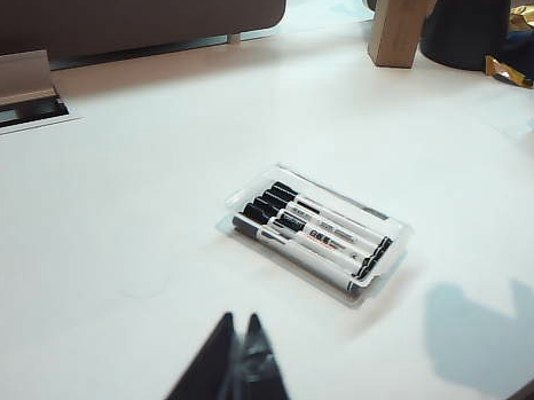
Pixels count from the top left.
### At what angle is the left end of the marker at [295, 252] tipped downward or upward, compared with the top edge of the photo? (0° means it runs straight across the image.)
29 degrees up.

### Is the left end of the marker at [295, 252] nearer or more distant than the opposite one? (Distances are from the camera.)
More distant.

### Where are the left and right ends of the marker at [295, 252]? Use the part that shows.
[233, 218] and [359, 288]

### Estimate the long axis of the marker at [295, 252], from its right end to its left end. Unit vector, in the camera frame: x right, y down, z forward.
x=-0.79, y=-0.40, z=0.46

